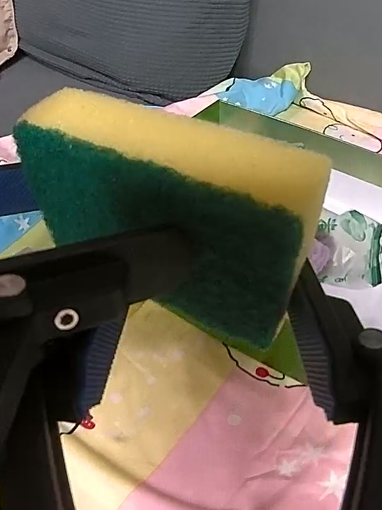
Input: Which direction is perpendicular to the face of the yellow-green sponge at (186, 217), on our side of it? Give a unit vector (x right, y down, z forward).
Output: (-0.47, 0.67, -0.57)
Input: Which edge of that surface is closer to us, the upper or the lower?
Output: The upper edge.
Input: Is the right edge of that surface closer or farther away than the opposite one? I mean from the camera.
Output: Closer.
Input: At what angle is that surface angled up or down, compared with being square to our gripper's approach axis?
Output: Down by 20 degrees.
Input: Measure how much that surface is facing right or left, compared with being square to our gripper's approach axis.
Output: Left by 28 degrees.
